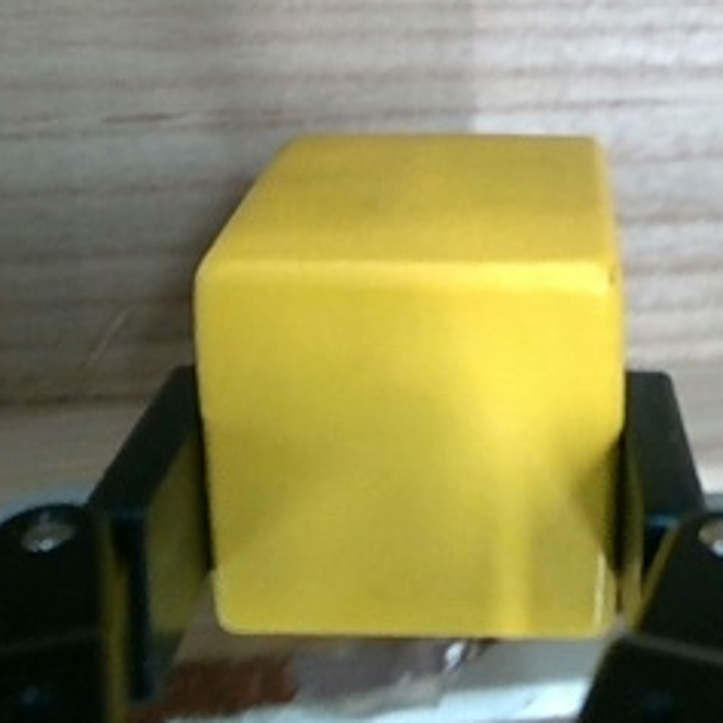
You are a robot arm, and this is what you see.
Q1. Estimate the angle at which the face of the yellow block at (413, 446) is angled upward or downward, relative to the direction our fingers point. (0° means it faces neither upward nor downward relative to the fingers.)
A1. downward by 2°

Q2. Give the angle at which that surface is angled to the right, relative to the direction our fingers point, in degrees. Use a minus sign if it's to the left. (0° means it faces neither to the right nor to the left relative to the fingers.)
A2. -1

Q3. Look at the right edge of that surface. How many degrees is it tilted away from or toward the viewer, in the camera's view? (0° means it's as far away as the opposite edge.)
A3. toward the viewer by 5°

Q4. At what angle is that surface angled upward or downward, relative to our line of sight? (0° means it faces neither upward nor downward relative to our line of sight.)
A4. downward by 29°

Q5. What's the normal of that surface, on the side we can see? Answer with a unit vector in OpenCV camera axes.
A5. (-0.12, 0.42, -0.90)

